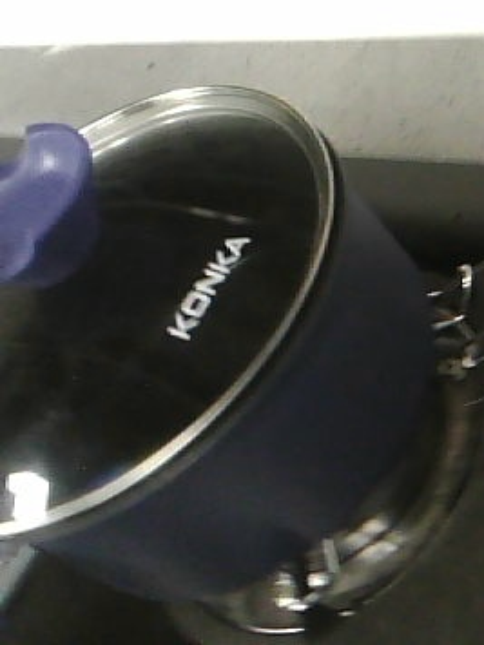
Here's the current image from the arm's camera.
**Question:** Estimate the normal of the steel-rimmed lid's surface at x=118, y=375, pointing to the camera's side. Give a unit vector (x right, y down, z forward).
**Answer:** (-0.44, -0.42, -0.79)

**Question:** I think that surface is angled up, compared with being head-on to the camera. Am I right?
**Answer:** Yes.

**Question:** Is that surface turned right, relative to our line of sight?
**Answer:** No.

